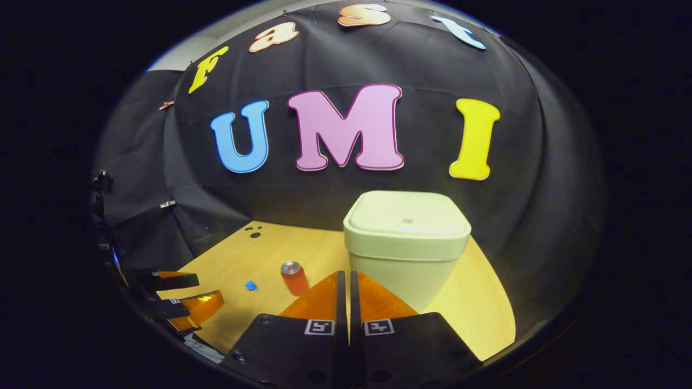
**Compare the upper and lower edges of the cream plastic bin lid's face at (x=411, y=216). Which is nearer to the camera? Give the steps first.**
Normal (right, down, forward): (-0.08, -0.94, -0.32)
Result: Lower

